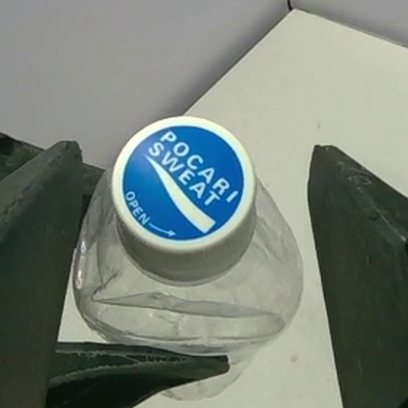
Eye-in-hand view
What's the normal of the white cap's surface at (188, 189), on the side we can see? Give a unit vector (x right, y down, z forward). (0.06, -0.25, -0.97)
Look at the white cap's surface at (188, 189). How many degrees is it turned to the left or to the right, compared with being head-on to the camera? Right by 2 degrees
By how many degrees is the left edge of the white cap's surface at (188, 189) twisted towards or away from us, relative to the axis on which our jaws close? Towards by 3 degrees
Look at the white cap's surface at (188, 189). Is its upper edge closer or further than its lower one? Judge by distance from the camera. Further
